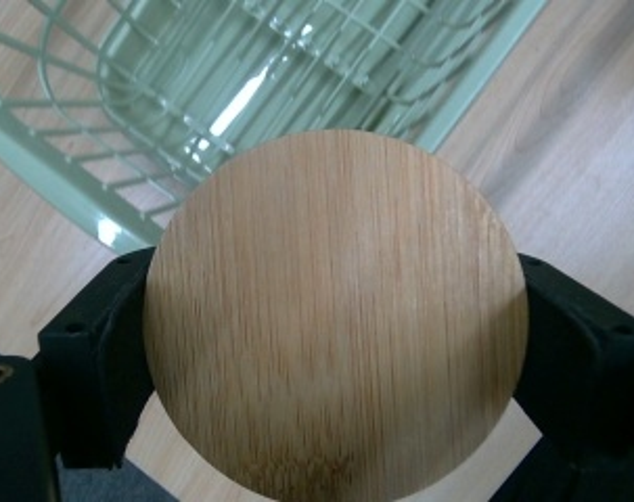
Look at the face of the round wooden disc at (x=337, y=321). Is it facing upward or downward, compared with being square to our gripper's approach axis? Upward
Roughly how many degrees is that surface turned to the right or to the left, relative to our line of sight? To the right by 5°
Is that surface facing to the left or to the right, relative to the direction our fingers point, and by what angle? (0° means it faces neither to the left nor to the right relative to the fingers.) To the left by 3°
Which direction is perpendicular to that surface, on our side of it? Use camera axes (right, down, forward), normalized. x=0.04, y=0.05, z=-1.00
